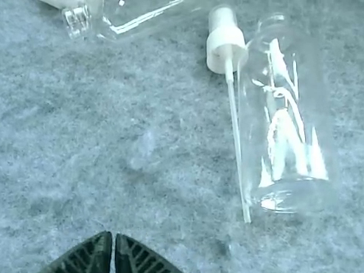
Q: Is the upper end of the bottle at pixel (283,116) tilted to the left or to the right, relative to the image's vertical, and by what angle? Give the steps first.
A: Ends: upper (272,14); lower (294,212)
Result: To the left by 6 degrees
